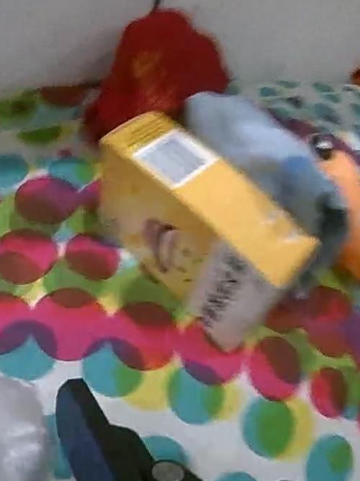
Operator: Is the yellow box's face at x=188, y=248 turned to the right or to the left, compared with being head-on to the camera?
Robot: to the left
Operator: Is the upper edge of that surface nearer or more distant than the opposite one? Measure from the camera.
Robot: nearer
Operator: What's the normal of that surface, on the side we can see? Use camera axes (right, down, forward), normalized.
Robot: (-0.66, 0.47, -0.59)
